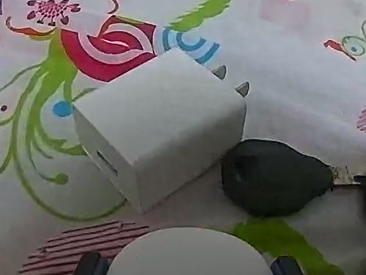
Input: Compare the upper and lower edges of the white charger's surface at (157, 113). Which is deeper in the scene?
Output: upper
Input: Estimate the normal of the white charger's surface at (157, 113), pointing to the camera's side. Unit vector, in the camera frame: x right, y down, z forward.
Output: x=0.03, y=-0.63, z=-0.78
